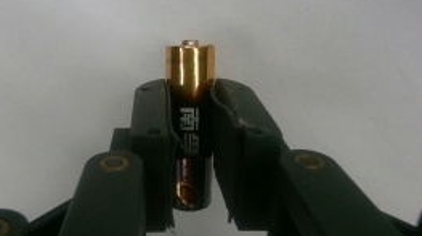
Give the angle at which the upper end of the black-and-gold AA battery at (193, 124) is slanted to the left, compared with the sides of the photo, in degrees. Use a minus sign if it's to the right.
0
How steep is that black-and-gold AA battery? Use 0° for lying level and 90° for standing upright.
5 degrees
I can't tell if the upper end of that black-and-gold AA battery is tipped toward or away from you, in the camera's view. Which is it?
Toward
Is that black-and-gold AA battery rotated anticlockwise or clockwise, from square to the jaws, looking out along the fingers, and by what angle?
Anticlockwise by 2 degrees
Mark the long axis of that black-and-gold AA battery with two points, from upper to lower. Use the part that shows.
(192, 40) and (193, 209)
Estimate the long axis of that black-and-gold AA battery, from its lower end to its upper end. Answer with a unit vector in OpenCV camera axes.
[0.01, -0.97, -0.23]
